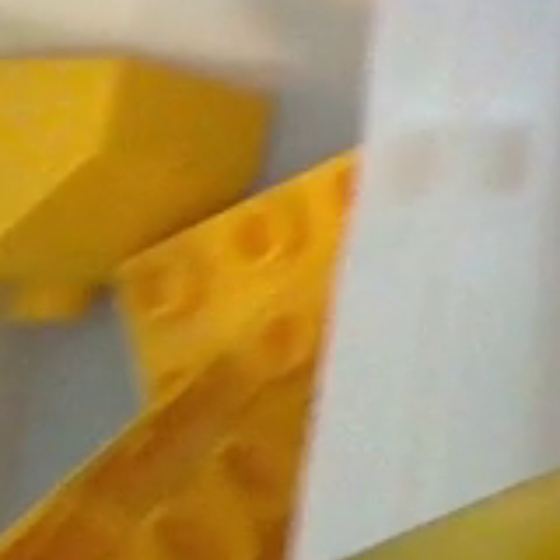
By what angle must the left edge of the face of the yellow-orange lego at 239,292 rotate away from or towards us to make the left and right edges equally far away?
turn it towards us by 39 degrees

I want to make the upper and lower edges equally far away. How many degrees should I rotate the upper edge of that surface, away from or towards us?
turn it towards us by 12 degrees

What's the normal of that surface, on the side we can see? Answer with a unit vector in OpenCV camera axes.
x=-0.61, y=-0.17, z=-0.78

